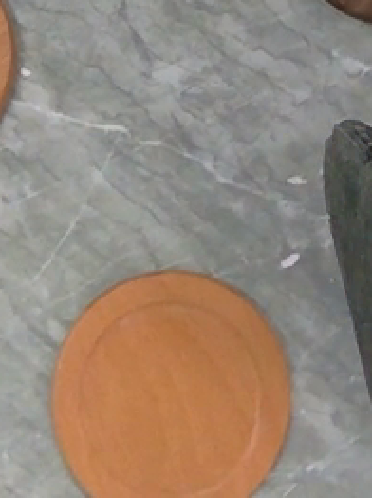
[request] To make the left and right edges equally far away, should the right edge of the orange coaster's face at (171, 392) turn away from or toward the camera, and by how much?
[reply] turn it toward the camera by 8 deg
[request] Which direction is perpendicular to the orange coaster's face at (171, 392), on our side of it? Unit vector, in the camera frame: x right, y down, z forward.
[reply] (0.15, 0.04, -0.99)
